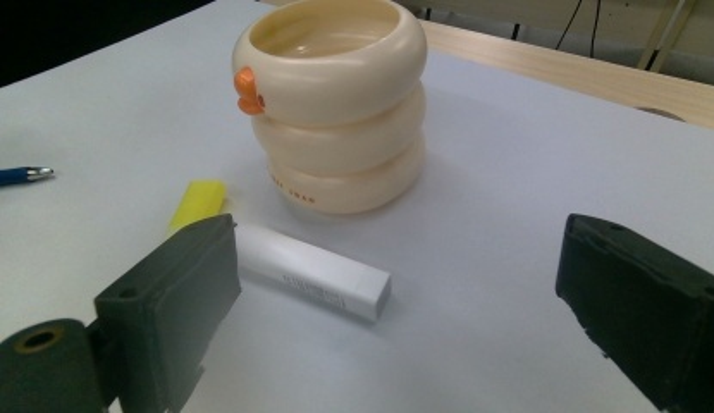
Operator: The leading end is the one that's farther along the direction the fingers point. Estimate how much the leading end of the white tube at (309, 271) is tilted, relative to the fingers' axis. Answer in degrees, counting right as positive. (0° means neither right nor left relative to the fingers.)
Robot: -67
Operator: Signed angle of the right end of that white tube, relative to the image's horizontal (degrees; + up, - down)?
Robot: -23
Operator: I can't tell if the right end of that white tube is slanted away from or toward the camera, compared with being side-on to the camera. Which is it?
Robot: Toward
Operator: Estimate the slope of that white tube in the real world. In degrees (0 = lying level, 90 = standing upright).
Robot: 4 degrees
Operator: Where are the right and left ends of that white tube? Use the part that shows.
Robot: (385, 302) and (232, 238)
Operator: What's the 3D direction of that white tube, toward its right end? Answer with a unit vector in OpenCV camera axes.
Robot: x=0.90, y=0.30, z=-0.32
